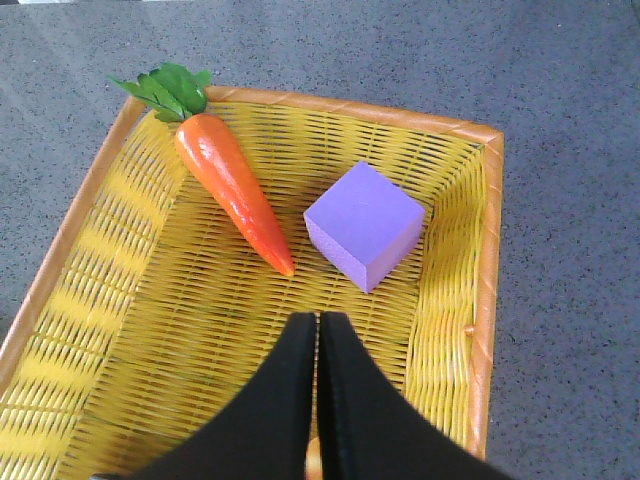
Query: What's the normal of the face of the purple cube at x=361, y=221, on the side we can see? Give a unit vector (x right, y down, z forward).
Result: [-0.08, -0.38, -0.92]
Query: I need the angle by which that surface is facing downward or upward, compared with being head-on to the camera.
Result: 24° up.
